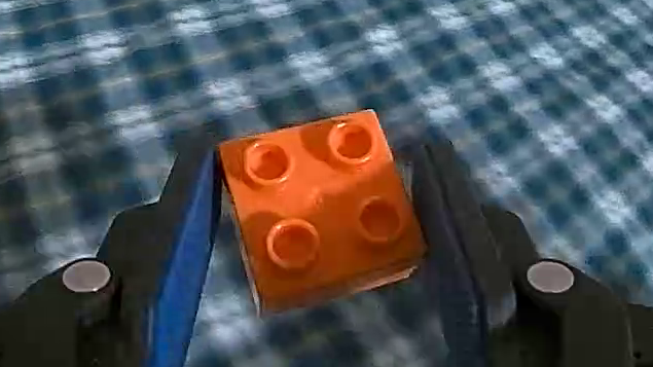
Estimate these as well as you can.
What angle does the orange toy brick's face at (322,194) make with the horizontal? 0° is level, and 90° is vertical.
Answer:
17 deg.
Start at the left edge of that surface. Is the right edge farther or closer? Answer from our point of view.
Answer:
Farther.
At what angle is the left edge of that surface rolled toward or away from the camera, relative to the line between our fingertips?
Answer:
Toward by 7 deg.
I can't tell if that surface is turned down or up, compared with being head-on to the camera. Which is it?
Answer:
Up.
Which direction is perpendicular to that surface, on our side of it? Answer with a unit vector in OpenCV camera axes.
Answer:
x=0.16, y=-0.26, z=-0.95
